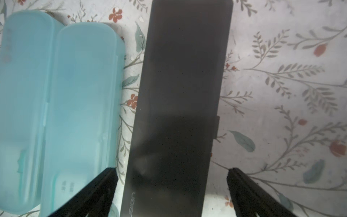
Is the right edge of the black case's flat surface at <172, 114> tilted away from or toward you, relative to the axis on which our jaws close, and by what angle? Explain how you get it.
Normal (right, down, forward): (-0.12, -0.01, -0.99)
Line between the fingertips: (1.00, 0.01, 0.01)
Result: 8° toward me
